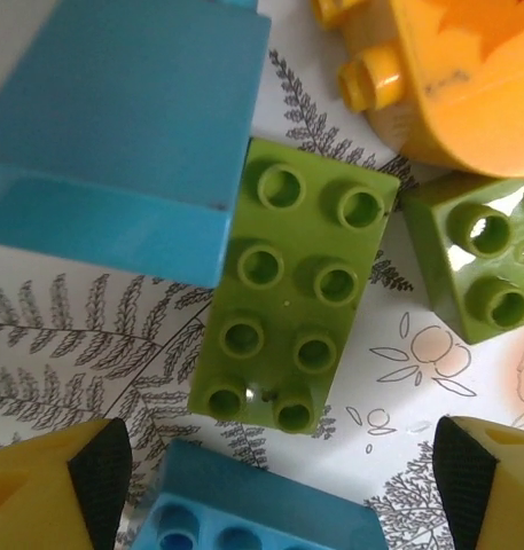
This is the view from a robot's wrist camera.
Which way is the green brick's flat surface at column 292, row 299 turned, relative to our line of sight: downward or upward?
Down
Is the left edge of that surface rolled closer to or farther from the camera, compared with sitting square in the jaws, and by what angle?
Closer by 3°
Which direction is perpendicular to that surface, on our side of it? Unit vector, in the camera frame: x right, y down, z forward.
(0.02, 0.29, -0.96)
